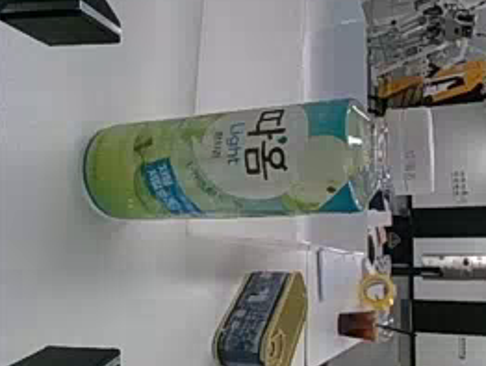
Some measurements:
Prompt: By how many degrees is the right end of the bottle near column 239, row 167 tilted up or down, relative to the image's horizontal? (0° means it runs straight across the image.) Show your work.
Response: Ends: right column 377, row 156; left column 84, row 178
Result: 4 degrees up.

